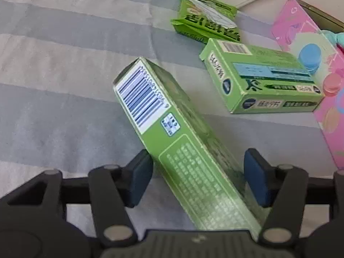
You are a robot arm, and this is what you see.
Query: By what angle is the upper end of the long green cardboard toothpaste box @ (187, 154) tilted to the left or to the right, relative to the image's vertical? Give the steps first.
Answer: Ends: upper (129, 64); lower (249, 240)
Result: 34 deg to the left
